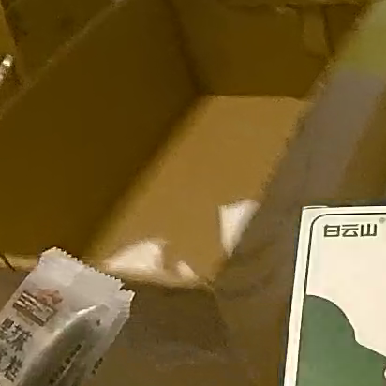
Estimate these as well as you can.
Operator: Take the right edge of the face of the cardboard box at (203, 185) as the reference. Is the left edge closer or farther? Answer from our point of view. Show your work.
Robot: Normal (right, down, forward): (-0.30, -0.76, -0.58)
Result: Farther
